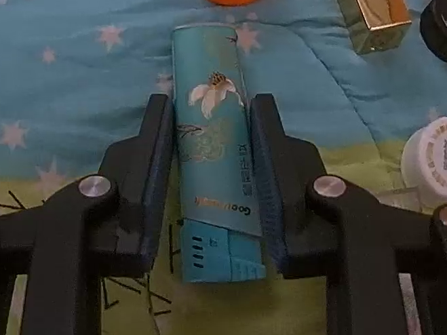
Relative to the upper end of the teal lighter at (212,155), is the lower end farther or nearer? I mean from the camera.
Nearer
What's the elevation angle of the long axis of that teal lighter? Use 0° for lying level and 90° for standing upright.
1 degree
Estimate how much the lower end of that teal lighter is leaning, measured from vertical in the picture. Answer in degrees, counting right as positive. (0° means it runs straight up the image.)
6
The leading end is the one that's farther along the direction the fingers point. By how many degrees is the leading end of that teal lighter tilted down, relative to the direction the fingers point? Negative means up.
-39
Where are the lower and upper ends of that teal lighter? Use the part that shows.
(225,283) and (199,25)
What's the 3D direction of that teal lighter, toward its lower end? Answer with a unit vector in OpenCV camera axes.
x=0.10, y=0.97, z=-0.21
